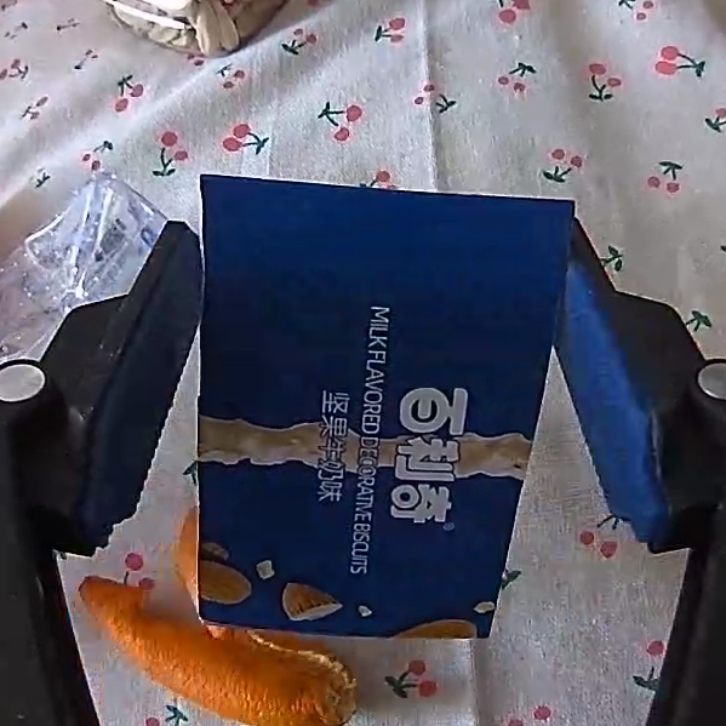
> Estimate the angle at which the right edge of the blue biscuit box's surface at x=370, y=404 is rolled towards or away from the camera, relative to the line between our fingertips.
0°
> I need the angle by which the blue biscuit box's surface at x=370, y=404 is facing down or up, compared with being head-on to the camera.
28° down
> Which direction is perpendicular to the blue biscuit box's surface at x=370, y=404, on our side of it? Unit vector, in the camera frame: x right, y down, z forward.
x=-0.02, y=0.42, z=-0.91
